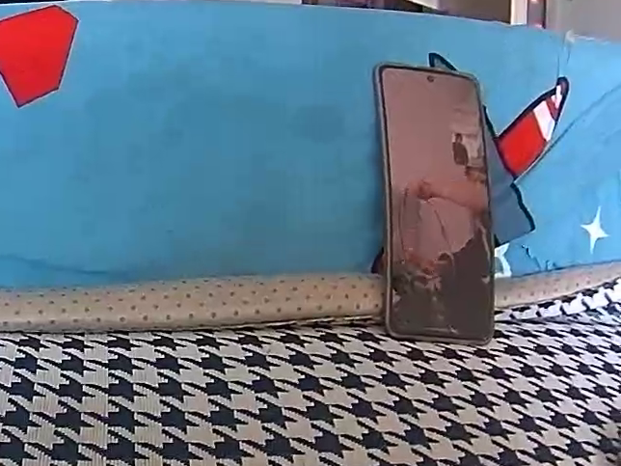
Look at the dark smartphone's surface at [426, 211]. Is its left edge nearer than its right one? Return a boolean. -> true
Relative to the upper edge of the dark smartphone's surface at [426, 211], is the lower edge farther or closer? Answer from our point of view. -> closer
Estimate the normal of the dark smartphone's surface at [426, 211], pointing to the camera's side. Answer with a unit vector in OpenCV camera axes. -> [0.20, -0.19, -0.96]
